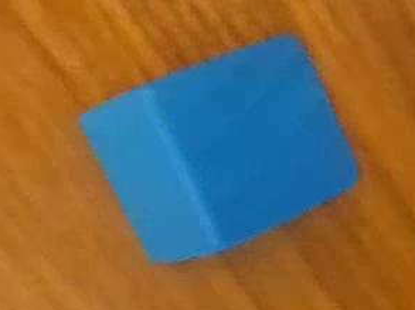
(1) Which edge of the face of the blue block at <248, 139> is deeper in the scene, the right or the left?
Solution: The right edge.
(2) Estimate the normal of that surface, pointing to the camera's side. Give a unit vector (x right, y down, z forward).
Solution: (0.41, -0.14, -0.90)
